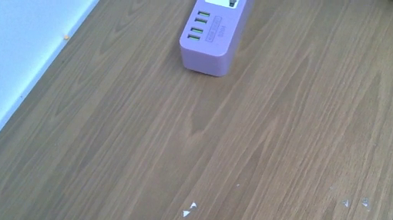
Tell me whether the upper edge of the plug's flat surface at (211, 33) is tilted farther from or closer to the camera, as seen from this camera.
Farther.
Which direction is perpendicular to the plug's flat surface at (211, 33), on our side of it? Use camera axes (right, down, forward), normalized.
[-0.12, -0.51, -0.85]
